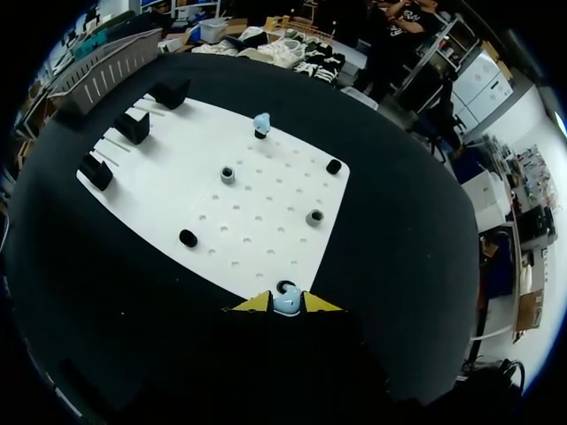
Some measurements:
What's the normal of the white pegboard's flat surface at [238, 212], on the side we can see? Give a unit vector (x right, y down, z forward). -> [0.21, -0.35, -0.91]
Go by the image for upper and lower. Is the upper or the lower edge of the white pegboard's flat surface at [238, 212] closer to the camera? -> The lower edge
